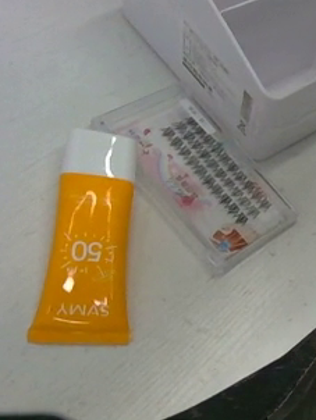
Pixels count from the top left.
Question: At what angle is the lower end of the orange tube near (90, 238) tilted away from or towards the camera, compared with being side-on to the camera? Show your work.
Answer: Ends: lower (80, 344); upper (101, 133)
Axis, upper to lower (right, down, forward): (-0.08, 0.96, -0.27)
Result: 13 degrees towards

